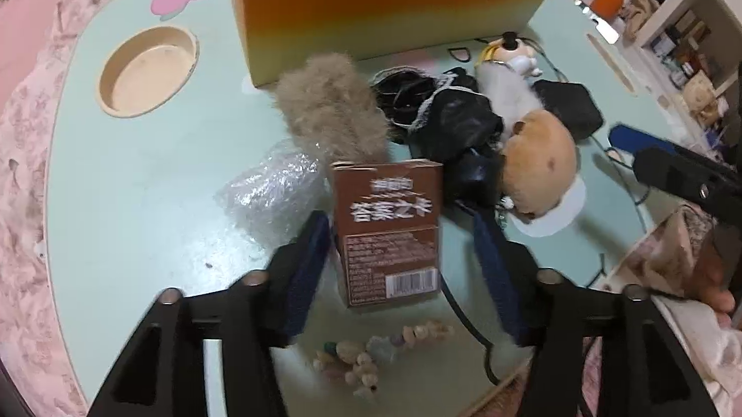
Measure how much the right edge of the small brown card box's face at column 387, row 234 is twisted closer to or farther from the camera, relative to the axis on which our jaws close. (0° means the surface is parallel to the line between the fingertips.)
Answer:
farther by 18°
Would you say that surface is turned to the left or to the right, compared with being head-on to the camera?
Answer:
right
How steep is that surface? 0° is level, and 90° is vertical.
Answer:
29°
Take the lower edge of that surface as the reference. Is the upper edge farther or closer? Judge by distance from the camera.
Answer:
closer
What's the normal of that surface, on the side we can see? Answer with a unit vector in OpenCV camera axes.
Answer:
(0.24, 0.19, -0.95)
